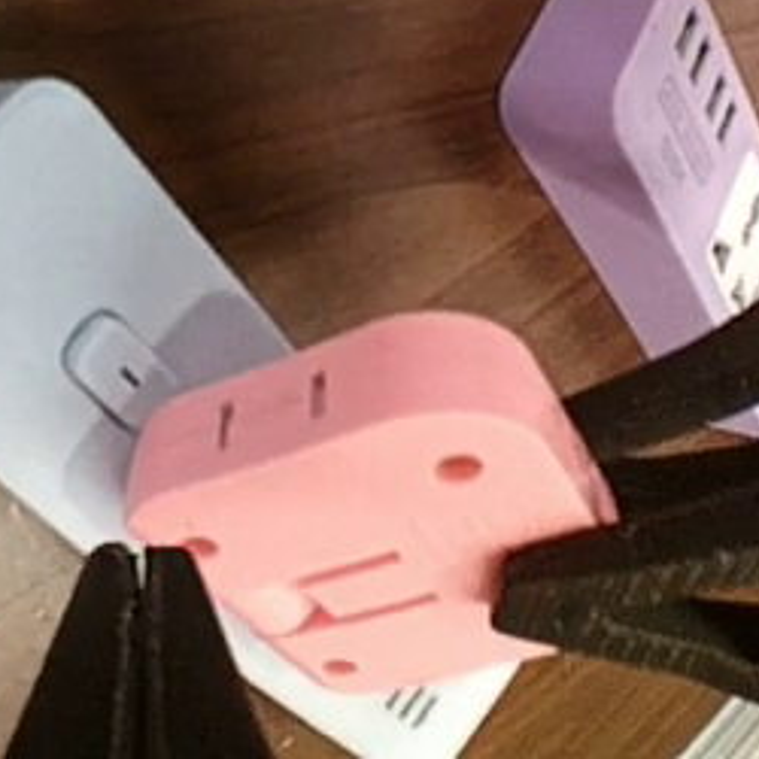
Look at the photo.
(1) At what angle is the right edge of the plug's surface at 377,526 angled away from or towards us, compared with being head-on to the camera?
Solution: 1 deg away from us.
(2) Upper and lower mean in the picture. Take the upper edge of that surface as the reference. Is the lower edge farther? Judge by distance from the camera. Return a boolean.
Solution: True
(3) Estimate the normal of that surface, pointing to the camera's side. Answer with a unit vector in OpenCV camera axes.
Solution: x=0.02, y=0.72, z=-0.69
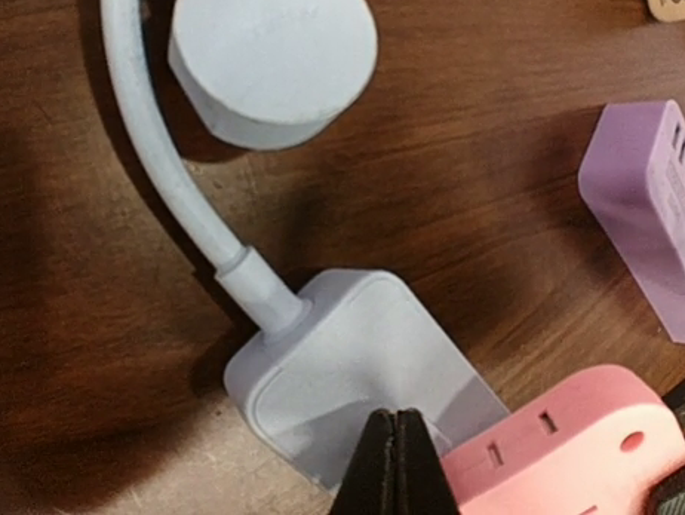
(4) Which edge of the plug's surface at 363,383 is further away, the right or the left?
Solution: The right edge.
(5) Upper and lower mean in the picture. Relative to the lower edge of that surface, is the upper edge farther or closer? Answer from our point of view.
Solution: Closer.
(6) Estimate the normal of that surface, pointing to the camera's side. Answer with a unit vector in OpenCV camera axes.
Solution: x=0.44, y=0.11, z=-0.89
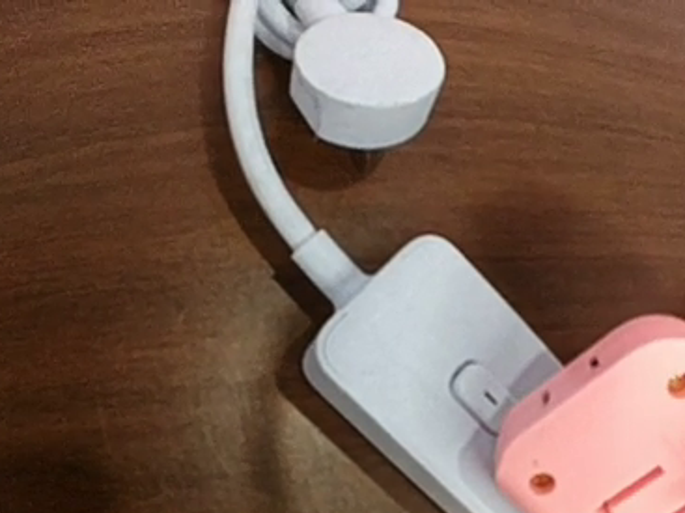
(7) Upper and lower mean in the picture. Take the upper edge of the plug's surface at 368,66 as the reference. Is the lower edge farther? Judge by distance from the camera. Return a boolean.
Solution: False
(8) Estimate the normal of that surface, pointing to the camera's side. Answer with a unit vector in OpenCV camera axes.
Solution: x=0.13, y=-0.49, z=-0.86
